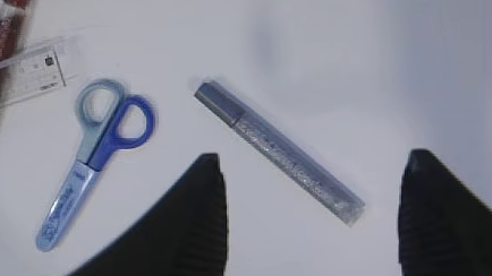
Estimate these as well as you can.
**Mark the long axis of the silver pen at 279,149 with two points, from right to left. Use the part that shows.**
359,216 and 201,84

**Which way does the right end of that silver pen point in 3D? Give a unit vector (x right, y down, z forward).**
[0.77, 0.64, -0.06]

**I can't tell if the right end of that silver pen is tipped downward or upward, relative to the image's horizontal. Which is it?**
downward

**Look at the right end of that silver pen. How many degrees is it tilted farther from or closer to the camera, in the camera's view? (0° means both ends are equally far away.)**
0°

